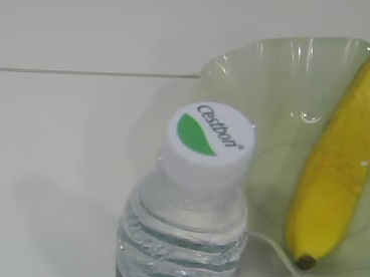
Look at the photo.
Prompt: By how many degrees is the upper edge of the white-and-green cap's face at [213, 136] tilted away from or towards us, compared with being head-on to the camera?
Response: Away by 42 degrees

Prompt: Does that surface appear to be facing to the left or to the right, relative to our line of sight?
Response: Right

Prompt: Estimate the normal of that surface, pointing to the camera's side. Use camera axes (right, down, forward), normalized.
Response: x=0.12, y=-0.66, z=-0.74

